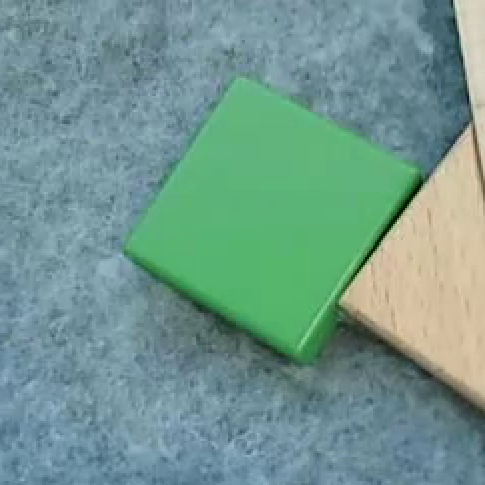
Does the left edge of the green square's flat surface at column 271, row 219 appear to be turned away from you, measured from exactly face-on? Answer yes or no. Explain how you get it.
Normal (right, down, forward): (-0.27, -0.32, -0.91)
Result: yes
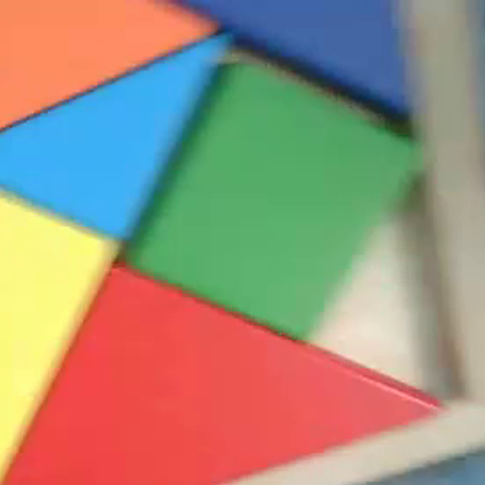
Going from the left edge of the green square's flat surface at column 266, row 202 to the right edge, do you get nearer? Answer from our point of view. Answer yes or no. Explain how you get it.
Normal (right, down, forward): (0.25, 0.17, -0.95)
Result: no
